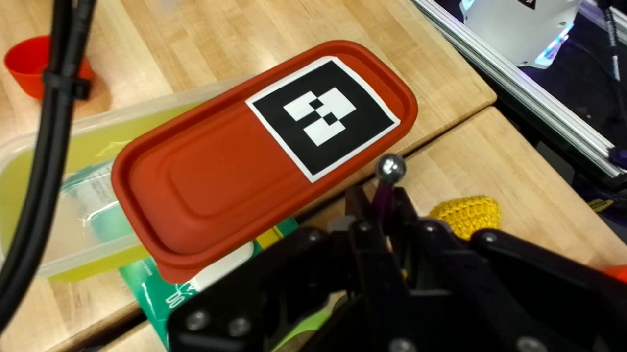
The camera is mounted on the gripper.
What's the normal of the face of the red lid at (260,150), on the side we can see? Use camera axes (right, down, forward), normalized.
x=0.04, y=-0.47, z=-0.88
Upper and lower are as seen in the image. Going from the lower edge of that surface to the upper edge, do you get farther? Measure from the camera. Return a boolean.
True
